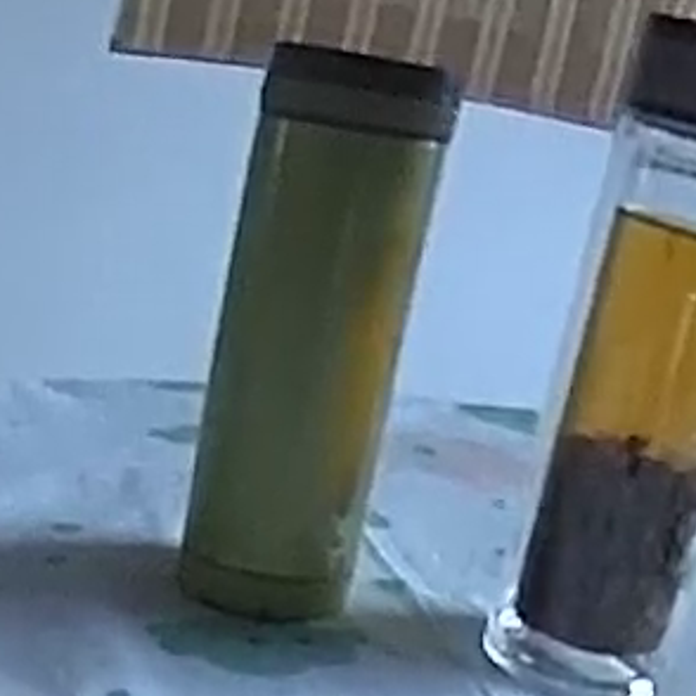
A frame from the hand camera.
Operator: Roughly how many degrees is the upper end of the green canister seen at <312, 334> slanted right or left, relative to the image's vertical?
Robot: right by 12°
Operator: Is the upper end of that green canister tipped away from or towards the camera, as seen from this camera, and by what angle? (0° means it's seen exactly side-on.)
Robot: towards the camera by 11°
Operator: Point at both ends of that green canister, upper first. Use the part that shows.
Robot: <376, 55> and <256, 617>
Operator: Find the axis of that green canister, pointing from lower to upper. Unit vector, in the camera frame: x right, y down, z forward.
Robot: x=0.20, y=-0.96, z=-0.19
